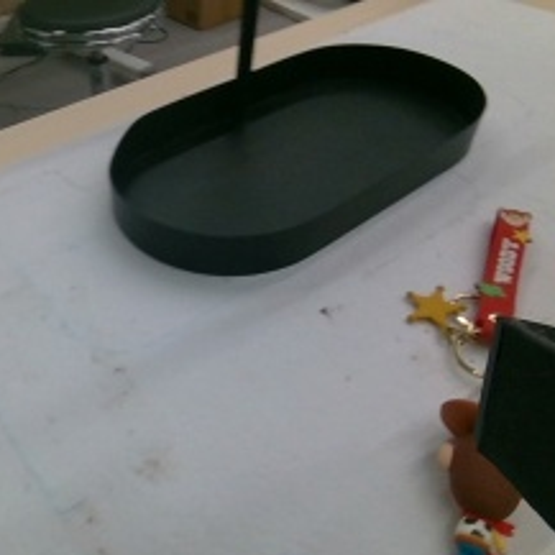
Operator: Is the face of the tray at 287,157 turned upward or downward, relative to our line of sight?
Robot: up
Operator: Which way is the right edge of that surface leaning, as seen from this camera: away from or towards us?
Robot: away
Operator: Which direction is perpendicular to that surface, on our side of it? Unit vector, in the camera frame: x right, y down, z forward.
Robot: [0.12, -0.70, -0.70]
